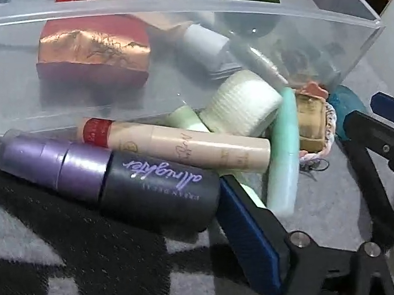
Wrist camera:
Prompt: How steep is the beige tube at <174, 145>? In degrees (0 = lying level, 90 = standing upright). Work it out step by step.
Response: Ends: right <269, 158>; left <78, 129>
Axis, left to right (right, down, forward): [0.99, 0.15, 0.06]
Up: [0.36, -0.50, -0.79]
Result: 13°.

